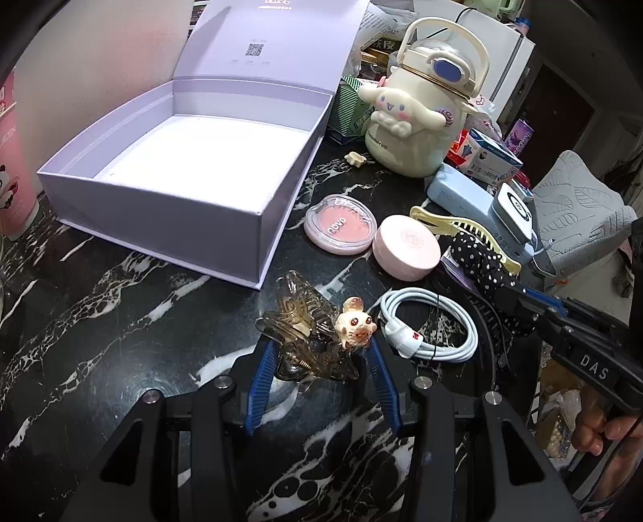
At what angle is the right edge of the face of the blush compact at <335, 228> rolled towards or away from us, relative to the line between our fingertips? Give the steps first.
Normal (right, down, forward): (0.21, -0.54, -0.81)
Line between the fingertips: (1.00, 0.01, 0.02)
Result: 11 degrees away from us

